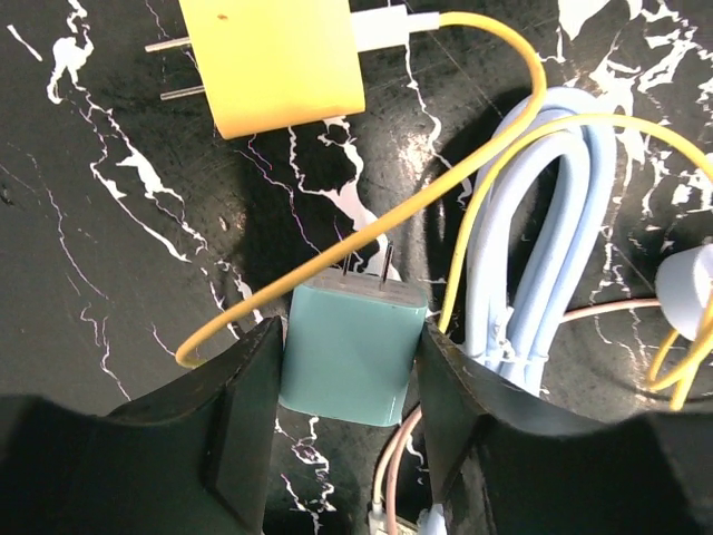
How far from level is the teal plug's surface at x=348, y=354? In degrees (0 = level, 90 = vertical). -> 11°.
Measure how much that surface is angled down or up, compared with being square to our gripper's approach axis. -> 38° up.
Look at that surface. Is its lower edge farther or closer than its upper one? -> Farther.
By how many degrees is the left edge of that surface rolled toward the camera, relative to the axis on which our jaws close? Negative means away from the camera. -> -1
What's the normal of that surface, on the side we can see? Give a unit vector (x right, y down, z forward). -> (-0.03, 0.20, -0.98)
